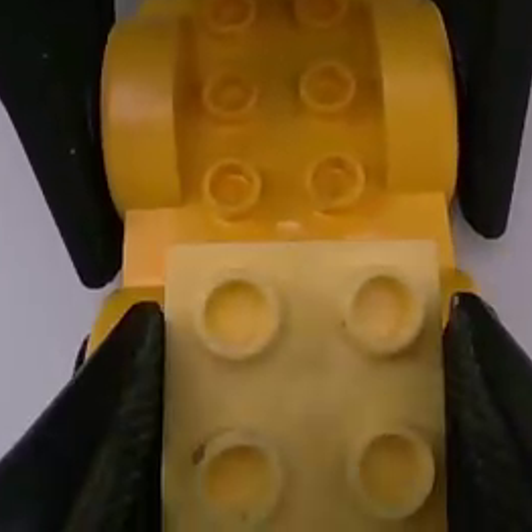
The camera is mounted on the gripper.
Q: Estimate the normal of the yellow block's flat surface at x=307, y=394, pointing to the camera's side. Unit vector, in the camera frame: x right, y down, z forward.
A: [0.03, -0.10, -0.99]
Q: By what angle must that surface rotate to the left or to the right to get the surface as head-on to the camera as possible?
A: Turn it left by 5 degrees
